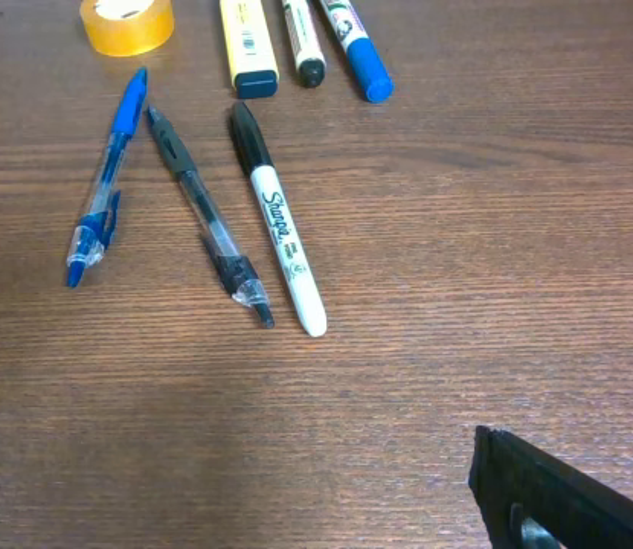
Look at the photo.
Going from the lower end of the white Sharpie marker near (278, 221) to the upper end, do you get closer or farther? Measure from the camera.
farther

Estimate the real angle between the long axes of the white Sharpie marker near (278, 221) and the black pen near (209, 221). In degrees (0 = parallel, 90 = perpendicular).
10°

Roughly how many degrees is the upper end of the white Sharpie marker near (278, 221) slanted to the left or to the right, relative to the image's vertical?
to the left by 20°

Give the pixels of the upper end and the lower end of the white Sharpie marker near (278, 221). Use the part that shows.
(235, 103) and (320, 336)

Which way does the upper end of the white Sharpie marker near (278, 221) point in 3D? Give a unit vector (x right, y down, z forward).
[-0.32, -0.84, 0.44]

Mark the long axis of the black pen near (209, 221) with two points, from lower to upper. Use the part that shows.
(266, 330) and (150, 105)

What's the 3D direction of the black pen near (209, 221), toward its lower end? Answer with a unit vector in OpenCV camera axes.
[0.47, 0.78, -0.42]

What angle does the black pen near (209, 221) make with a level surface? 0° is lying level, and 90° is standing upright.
0°

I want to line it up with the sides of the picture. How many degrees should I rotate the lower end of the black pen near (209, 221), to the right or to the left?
turn it to the left by 27°

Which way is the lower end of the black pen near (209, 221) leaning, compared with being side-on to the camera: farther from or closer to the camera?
closer to the camera

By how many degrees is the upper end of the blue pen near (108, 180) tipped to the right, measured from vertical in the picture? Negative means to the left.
16

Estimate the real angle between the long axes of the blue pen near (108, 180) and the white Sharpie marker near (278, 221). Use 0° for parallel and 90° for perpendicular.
19°

